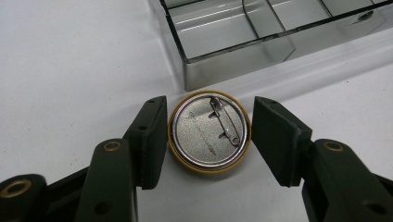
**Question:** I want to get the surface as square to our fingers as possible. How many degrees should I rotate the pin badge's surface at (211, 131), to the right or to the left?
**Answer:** turn it to the left by 1°

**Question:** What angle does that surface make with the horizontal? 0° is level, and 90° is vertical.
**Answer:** 2°

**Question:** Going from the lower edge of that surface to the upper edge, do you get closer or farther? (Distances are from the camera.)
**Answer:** farther

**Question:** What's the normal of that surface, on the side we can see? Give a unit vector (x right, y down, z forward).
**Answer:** [0.02, -0.25, -0.97]

